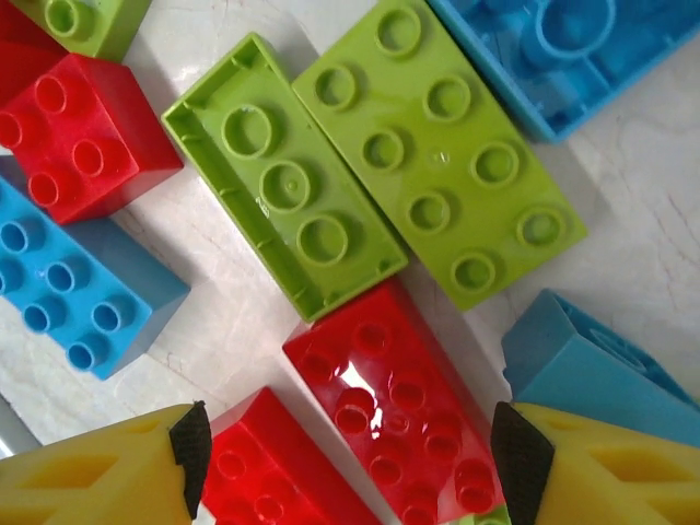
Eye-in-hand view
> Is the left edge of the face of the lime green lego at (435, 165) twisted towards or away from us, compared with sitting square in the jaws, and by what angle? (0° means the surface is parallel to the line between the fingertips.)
Away by 11°.
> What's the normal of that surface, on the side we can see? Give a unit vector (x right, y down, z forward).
x=-0.18, y=0.25, z=-0.95
